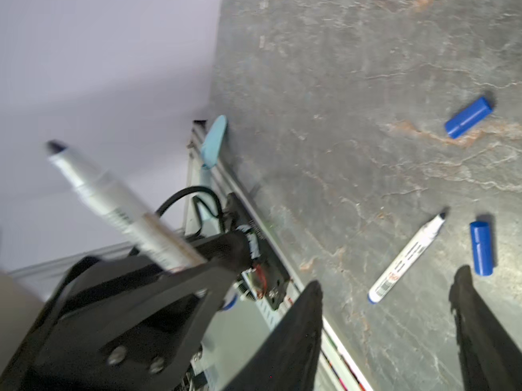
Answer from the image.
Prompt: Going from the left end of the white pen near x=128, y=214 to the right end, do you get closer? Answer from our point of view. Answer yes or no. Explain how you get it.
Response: Ends: right x=193, y=274; left x=48, y=141
Axis, left to right (right, down, forward): (0.49, 0.71, 0.51)
Result: no

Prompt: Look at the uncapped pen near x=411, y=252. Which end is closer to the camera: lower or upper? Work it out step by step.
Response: Ends: upper x=448, y=207; lower x=370, y=301
Axis, lower to upper (right, down, forward): (0.23, -0.66, -0.72)
Result: upper

